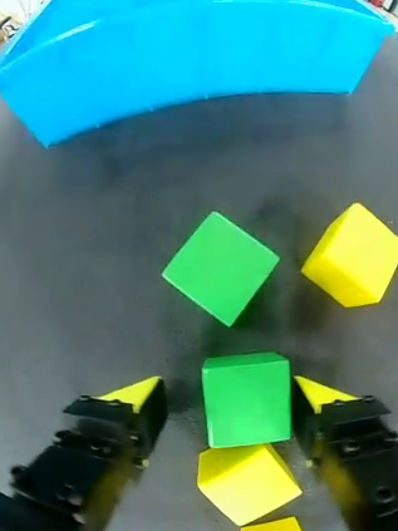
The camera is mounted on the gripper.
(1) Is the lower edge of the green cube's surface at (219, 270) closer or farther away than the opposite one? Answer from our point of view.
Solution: closer
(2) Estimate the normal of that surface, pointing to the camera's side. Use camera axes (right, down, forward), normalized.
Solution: [-0.09, -0.18, -0.98]
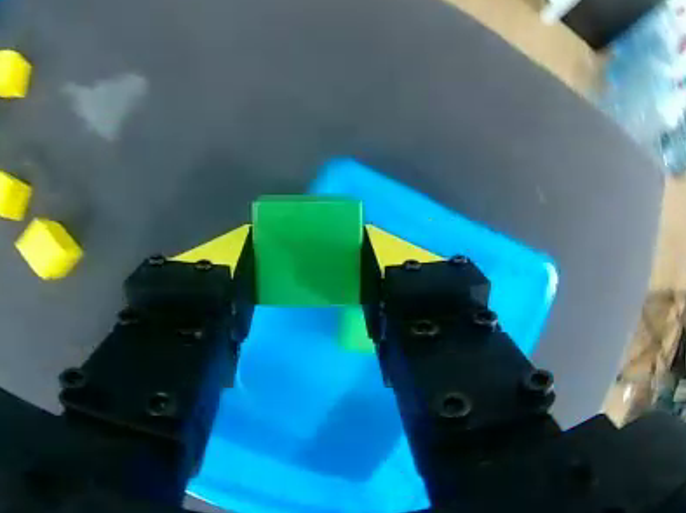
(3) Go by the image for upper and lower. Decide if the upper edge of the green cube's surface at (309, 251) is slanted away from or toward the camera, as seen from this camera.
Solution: toward the camera
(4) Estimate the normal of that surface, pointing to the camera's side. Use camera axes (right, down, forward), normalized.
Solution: [0.06, 0.16, -0.99]
